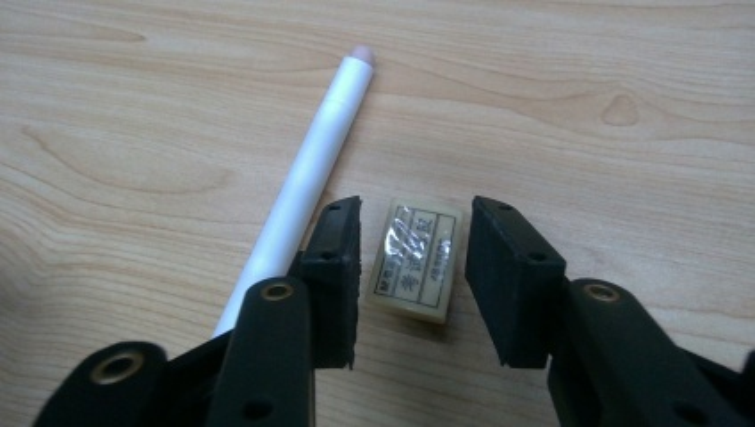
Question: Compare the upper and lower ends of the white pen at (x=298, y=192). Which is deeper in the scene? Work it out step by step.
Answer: Ends: upper (x=369, y=48); lower (x=226, y=340)
Axis, lower to upper (right, down, forward): [0.34, -0.86, 0.37]
Result: upper

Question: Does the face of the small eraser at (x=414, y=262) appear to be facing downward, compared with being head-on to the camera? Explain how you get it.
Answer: Normal (right, down, forward): [-0.09, -0.41, -0.91]
Result: no

